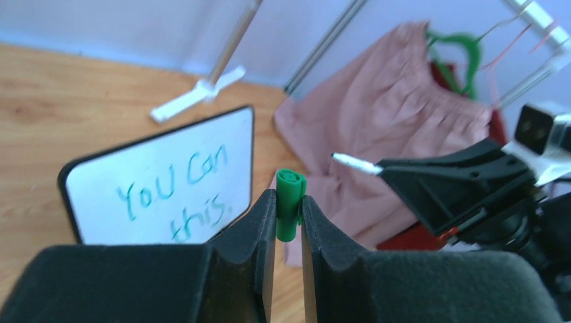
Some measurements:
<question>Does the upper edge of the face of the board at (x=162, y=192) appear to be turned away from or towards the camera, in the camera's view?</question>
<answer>Towards</answer>
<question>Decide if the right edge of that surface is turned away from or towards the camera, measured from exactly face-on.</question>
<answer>Away</answer>
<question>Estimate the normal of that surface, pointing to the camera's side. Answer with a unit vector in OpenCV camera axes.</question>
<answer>(0.87, 0.28, -0.41)</answer>
